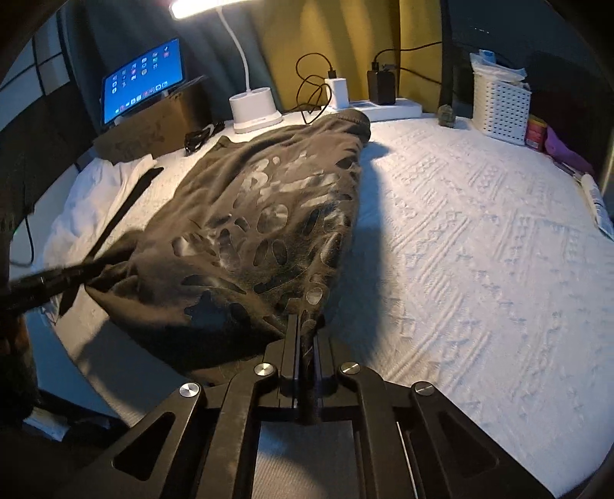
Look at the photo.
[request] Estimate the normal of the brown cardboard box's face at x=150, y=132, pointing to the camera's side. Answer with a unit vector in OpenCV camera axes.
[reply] (0.13, 0.74, -0.66)
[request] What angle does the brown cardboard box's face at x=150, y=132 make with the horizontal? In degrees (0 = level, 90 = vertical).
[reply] 88°
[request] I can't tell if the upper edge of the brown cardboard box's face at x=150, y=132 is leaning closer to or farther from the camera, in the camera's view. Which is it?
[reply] closer
